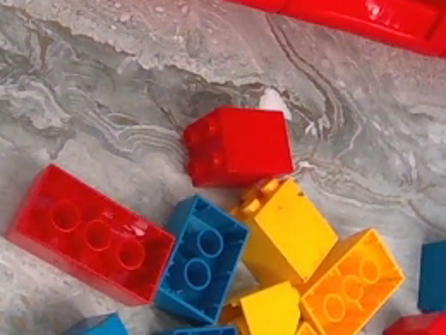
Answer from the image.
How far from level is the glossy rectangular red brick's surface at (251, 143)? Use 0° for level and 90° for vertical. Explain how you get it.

Normal (right, down, forward): x=0.53, y=-0.25, z=-0.81
Up: x=0.54, y=-0.25, z=-0.80
Result: 1°.

